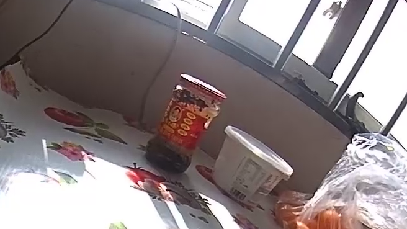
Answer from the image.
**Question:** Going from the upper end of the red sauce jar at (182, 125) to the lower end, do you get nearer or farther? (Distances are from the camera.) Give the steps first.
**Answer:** Ends: lower (161, 170); upper (202, 80)
Axis, upper to lower (right, down, forward): [-0.44, 0.89, 0.14]
Result: farther

